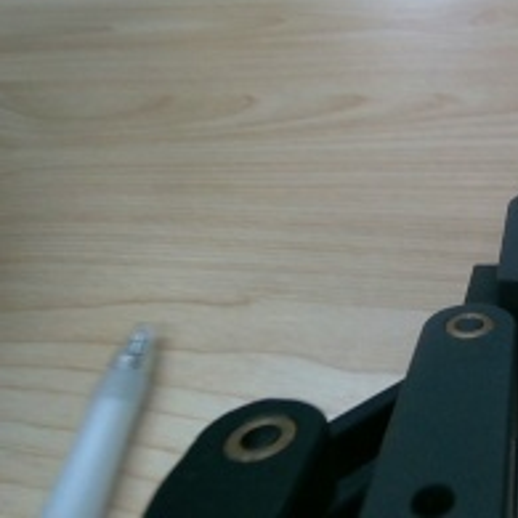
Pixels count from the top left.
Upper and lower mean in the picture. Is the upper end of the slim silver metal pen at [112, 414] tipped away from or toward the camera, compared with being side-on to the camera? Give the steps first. Ends: upper [148, 325]; lower [69, 516]
Axis, lower to upper (right, down, forward): x=0.18, y=-0.78, z=0.60
Result: away from the camera
